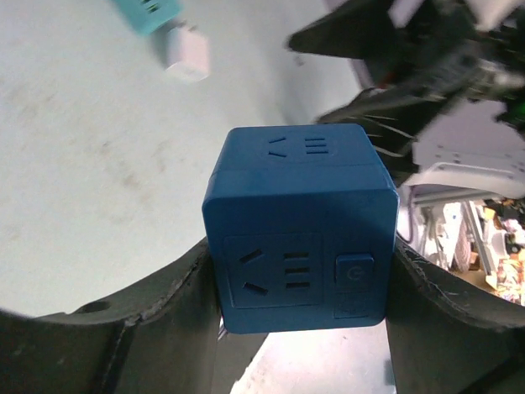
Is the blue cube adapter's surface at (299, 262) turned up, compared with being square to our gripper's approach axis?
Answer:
Yep
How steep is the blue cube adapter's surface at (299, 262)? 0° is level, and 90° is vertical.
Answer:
58°
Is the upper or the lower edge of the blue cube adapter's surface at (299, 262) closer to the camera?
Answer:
Upper
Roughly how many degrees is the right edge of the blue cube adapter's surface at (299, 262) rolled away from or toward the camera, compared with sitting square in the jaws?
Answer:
4° away
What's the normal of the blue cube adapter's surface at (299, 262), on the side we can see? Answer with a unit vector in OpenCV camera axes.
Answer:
(-0.06, 0.43, -0.90)
